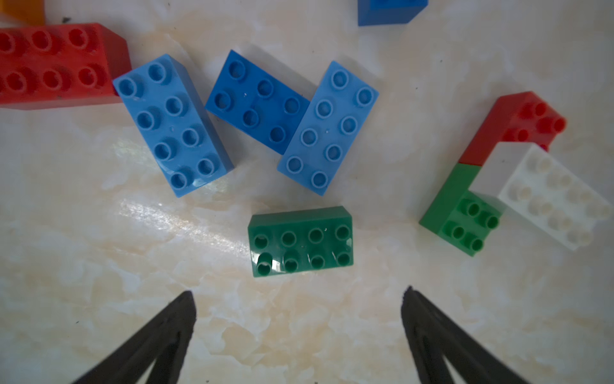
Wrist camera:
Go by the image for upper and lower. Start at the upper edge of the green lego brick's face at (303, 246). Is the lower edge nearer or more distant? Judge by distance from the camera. more distant
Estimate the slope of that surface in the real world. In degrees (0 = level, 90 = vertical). 5°
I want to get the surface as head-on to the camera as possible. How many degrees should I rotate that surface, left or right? turn it 3° left
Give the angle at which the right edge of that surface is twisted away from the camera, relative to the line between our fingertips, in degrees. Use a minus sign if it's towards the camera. 3
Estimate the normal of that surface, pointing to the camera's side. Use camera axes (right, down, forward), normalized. x=0.07, y=0.13, z=-0.99
